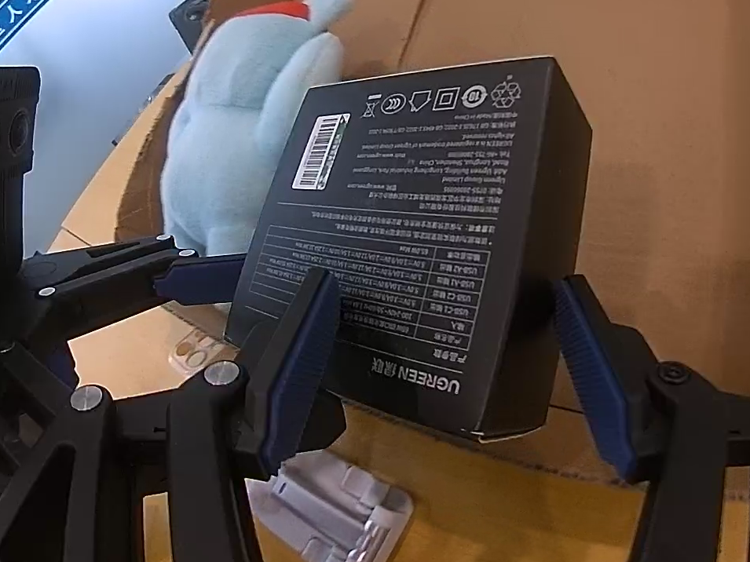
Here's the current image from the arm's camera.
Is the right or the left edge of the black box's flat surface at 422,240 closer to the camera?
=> the right edge
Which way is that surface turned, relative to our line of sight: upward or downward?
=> upward
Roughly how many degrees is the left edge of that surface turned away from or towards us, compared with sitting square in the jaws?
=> away from us by 30 degrees
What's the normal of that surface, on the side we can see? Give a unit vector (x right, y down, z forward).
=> [-0.60, -0.15, -0.78]
